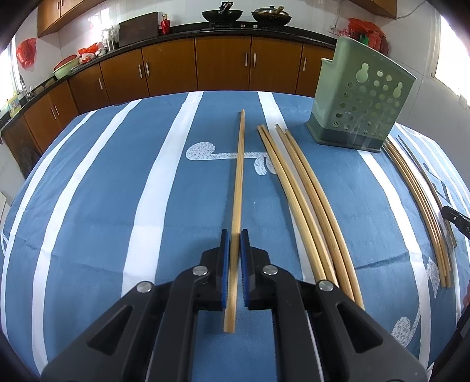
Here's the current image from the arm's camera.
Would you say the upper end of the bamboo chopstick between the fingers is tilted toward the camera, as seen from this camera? no
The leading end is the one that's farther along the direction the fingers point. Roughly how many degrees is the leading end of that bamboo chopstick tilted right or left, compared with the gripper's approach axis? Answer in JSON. {"direction": "right", "degrees": 4}
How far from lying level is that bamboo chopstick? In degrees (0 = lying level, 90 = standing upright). 0 degrees
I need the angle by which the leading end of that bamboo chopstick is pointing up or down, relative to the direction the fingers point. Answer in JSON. {"direction": "up", "degrees": 36}
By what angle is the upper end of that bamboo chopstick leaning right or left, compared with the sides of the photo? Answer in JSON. {"direction": "right", "degrees": 3}
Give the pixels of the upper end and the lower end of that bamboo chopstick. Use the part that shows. (242, 109) and (229, 332)
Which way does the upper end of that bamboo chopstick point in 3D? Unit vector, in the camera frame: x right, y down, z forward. x=0.06, y=-0.78, z=0.63
